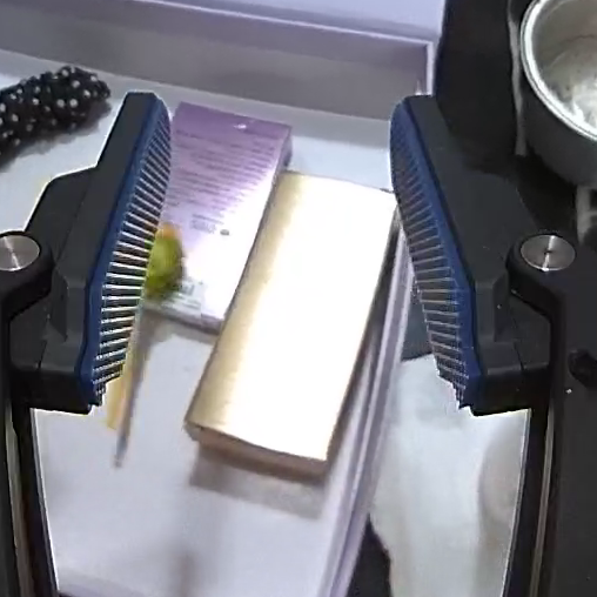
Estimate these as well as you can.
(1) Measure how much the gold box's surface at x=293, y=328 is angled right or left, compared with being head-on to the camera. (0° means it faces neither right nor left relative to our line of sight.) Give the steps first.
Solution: Normal (right, down, forward): (-0.03, -0.37, -0.93)
Result: Left by 2 degrees.
